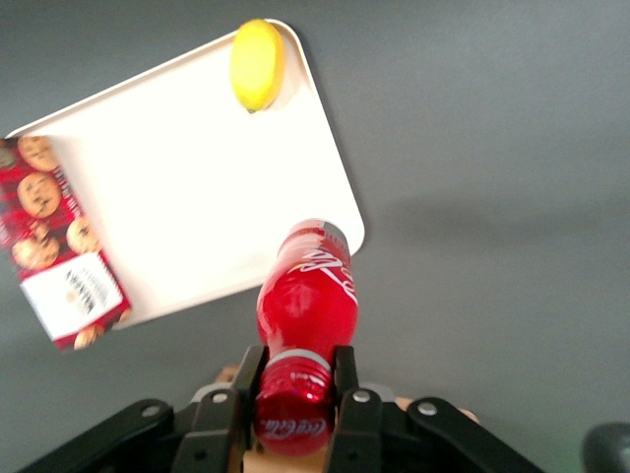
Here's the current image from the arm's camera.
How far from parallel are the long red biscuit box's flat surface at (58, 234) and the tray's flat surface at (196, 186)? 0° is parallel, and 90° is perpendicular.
81°
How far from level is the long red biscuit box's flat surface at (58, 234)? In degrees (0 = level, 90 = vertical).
81°
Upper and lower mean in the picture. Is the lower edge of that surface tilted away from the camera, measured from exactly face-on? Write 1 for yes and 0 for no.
0
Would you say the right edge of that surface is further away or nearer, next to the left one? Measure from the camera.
Further away
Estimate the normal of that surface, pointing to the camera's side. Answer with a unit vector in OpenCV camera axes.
x=0.90, y=-0.26, z=-0.35
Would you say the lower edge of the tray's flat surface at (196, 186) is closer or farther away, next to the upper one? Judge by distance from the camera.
Farther away
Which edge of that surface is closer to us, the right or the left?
Right
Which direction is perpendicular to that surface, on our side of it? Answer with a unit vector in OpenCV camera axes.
x=-0.12, y=0.28, z=-0.95
